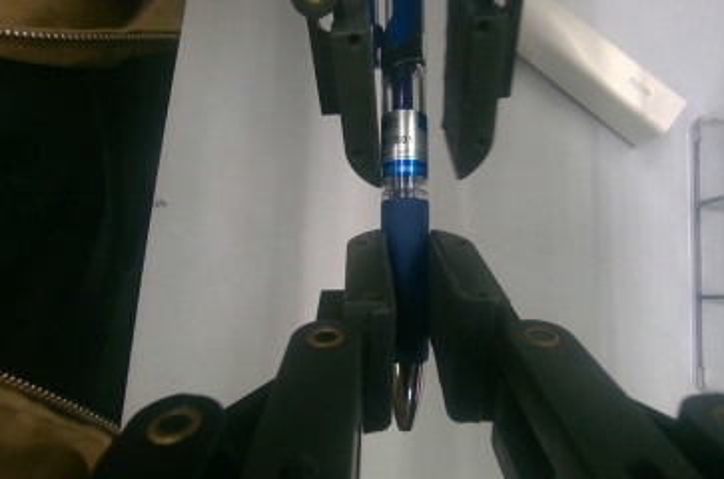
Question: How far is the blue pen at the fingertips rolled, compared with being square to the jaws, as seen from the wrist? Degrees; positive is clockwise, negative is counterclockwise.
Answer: -2

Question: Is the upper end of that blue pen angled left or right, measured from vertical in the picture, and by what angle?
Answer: left by 2 degrees

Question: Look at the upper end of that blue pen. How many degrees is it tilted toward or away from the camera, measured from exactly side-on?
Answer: away from the camera by 5 degrees

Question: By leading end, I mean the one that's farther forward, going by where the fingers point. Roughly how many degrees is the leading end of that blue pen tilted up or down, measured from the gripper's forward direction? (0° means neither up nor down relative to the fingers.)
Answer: up by 71 degrees

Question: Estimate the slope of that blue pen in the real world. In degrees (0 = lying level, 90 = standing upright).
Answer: 6 degrees

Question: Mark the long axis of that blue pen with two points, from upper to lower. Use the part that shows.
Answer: (x=400, y=0) and (x=414, y=430)

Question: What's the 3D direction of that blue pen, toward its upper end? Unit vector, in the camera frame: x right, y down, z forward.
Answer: [-0.03, -1.00, 0.02]

